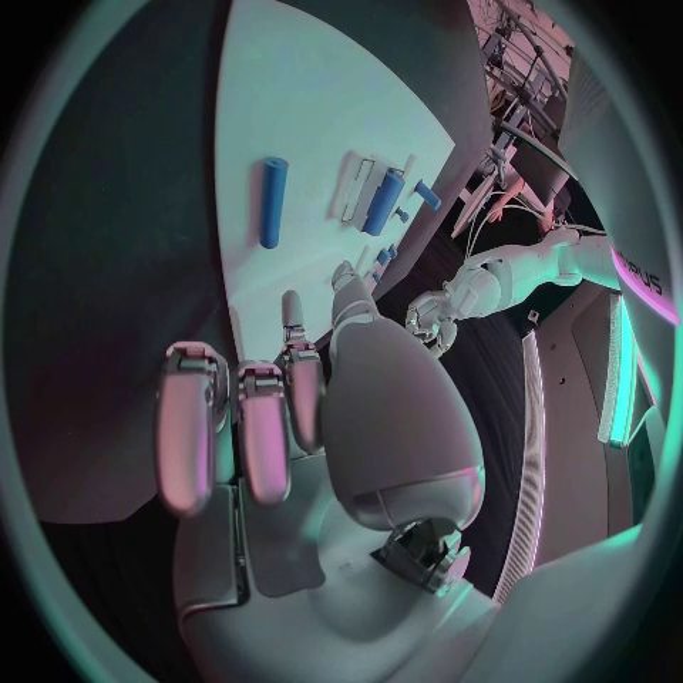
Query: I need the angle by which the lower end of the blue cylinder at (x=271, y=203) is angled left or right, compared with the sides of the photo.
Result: left by 5°
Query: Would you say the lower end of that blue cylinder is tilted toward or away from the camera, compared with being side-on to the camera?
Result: away
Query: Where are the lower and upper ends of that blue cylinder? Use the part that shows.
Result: (x=268, y=248) and (x=276, y=158)
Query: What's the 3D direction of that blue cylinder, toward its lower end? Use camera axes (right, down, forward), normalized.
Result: [-0.33, 0.48, 0.81]
